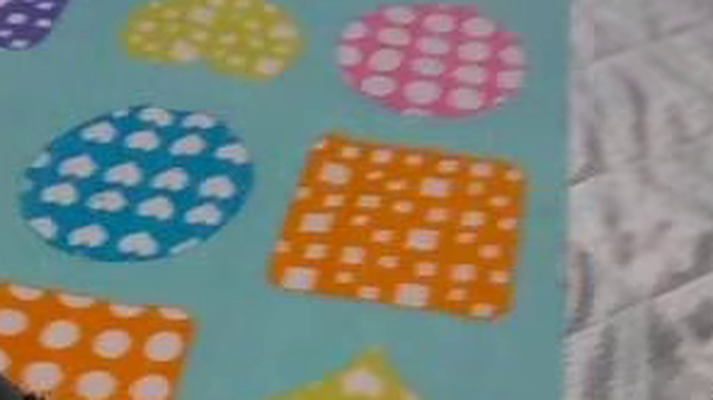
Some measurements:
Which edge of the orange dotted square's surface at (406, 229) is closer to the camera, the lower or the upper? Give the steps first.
Normal (right, down, forward): (0.08, -0.76, -0.64)
Result: The lower edge.
